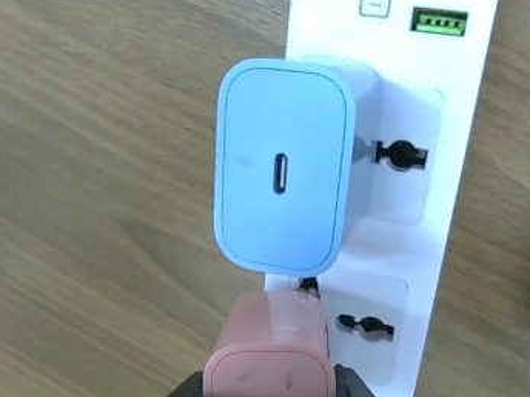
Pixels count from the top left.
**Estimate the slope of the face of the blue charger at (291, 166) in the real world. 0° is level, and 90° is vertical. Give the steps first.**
Normal (right, down, forward): (-0.31, 0.21, -0.93)
Up: (-0.32, 0.22, -0.92)
Result: 0 degrees

